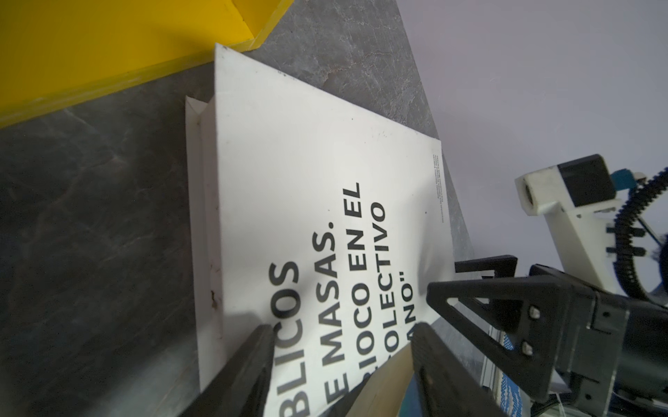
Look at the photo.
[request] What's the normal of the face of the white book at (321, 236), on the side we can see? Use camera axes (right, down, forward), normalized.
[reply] x=0.68, y=-0.12, z=-0.72
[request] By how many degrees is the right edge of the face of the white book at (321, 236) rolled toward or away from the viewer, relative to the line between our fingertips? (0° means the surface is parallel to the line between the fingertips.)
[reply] 43 deg away
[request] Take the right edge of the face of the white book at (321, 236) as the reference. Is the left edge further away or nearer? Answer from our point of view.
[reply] nearer
